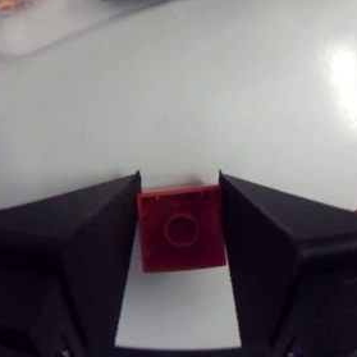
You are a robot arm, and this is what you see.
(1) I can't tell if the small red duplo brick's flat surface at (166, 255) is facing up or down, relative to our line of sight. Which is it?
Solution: down
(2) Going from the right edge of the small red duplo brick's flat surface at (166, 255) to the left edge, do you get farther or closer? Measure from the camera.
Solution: farther
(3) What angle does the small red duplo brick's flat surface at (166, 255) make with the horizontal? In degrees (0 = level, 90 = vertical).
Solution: 6 degrees
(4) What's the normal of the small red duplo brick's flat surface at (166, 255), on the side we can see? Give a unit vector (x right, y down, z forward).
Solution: x=-0.10, y=0.19, z=-0.98
